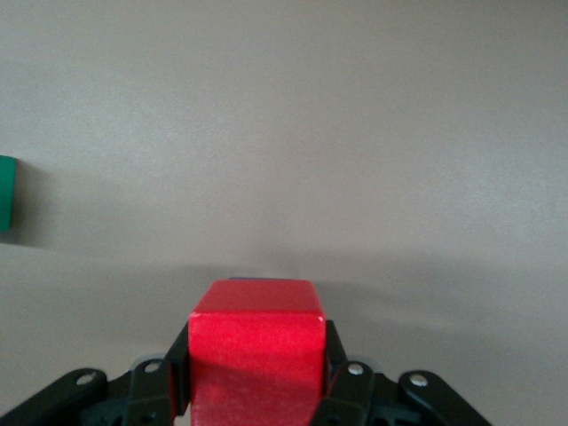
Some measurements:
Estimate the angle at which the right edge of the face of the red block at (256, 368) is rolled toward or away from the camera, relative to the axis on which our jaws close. Away by 2°.
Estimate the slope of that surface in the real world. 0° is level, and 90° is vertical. 3°.
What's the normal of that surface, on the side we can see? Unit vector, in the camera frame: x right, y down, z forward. [0.05, 0.05, -1.00]
